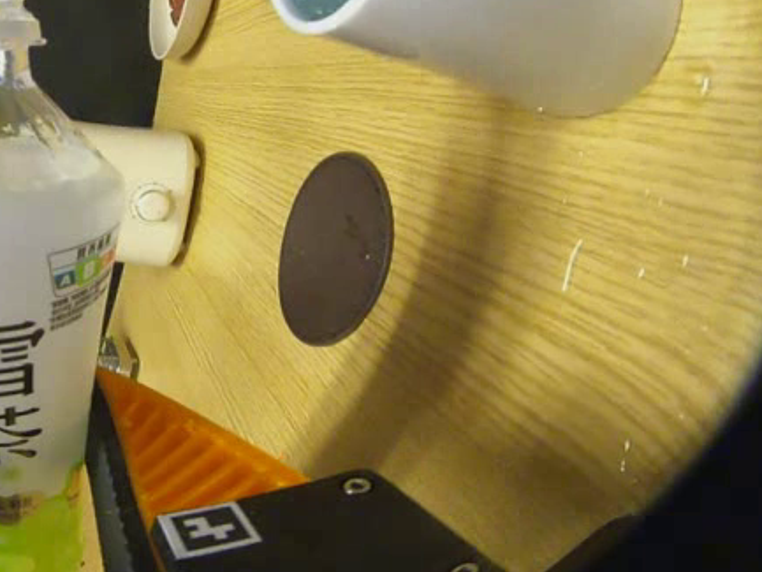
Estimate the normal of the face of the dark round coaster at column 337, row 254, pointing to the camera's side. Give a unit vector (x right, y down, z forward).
x=-0.78, y=-0.07, z=-0.62
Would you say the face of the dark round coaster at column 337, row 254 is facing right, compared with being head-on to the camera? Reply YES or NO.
NO
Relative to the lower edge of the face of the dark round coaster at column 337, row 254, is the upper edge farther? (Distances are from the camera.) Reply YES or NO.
YES
